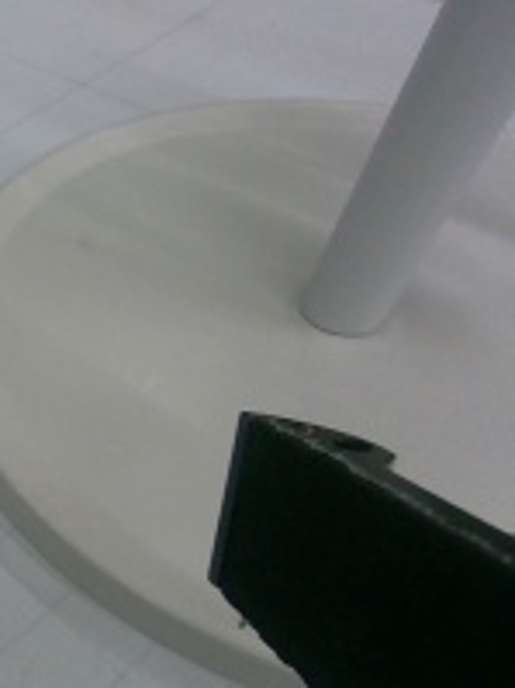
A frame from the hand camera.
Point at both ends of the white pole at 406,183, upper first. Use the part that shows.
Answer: 491,1 and 339,335
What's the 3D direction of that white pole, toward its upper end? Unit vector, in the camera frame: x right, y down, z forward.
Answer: [0.20, -0.74, -0.65]
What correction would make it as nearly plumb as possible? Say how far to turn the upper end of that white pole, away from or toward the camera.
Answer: Turn it toward the camera by 2 deg.
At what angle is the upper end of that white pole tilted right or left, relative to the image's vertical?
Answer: Right by 25 deg.
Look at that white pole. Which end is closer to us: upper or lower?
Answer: The upper end.
